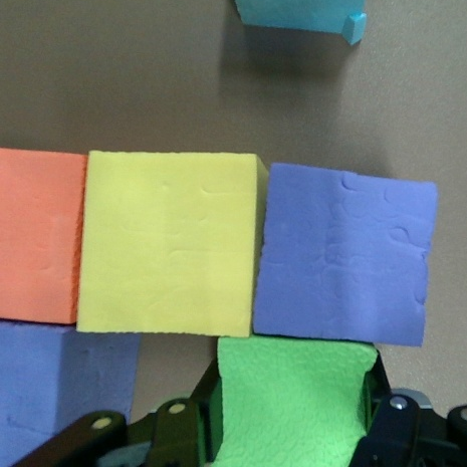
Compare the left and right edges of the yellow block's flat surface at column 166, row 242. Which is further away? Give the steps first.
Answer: Normal (right, down, forward): x=-0.20, y=-0.02, z=-0.98
Result: Left
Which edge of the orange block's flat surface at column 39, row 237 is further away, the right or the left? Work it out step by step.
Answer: Normal (right, down, forward): x=-0.18, y=-0.01, z=-0.98
Result: Left
